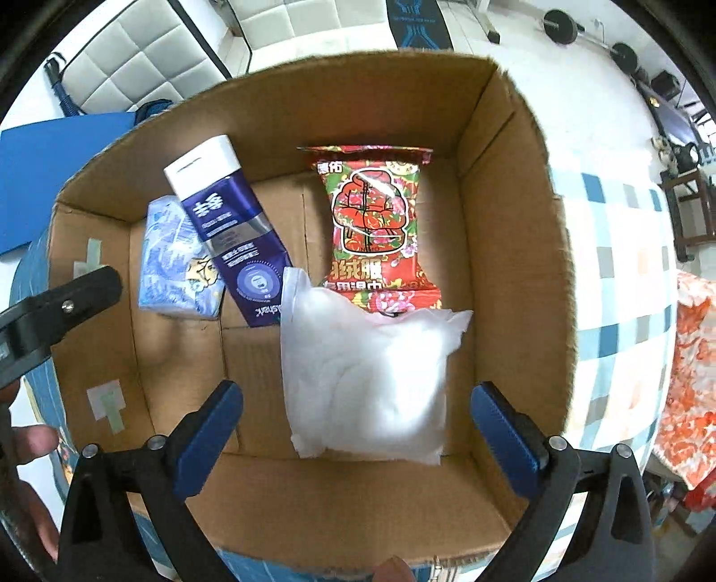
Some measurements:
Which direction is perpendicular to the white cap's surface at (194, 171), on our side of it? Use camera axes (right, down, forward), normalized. [0.02, 0.52, -0.86]
